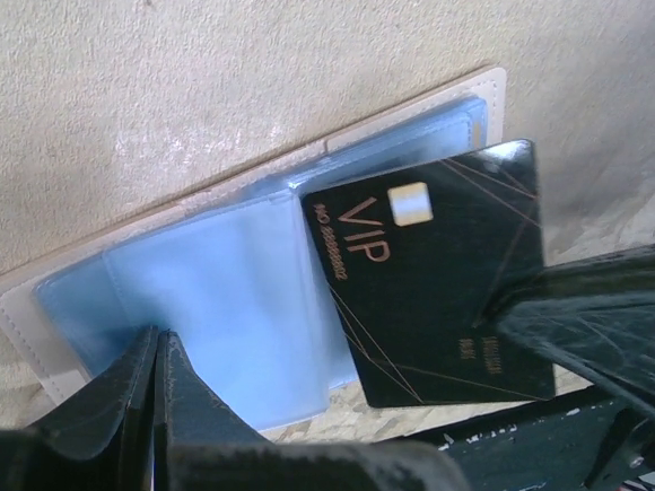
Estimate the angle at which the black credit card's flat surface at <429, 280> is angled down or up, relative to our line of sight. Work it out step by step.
Normal (right, down, forward): [-0.09, 0.47, -0.88]
Result: 32° down
